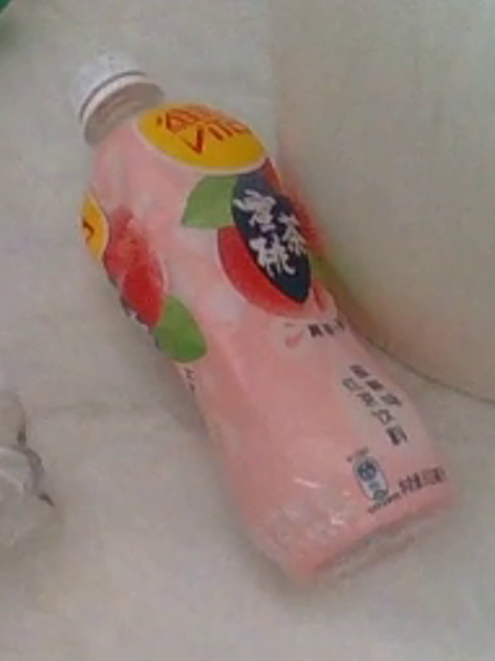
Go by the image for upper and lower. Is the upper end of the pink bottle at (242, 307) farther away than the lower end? Yes.
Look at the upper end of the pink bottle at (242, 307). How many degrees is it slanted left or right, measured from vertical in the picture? Left by 30 degrees.
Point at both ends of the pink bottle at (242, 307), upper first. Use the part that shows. (98, 63) and (382, 547)
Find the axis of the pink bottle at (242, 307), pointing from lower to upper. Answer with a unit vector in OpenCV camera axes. [-0.47, -0.80, 0.38]
